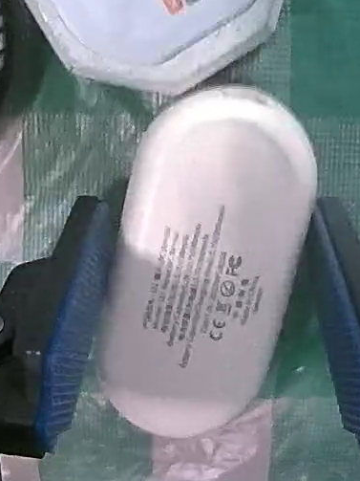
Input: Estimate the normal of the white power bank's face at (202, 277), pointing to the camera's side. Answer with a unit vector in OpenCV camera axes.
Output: [-0.02, 0.28, -0.96]
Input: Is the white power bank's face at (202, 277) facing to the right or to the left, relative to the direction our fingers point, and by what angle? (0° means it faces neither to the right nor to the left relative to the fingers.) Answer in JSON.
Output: {"direction": "right", "degrees": 1}
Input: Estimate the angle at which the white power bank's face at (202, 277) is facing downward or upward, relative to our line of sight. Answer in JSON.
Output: {"direction": "down", "degrees": 20}
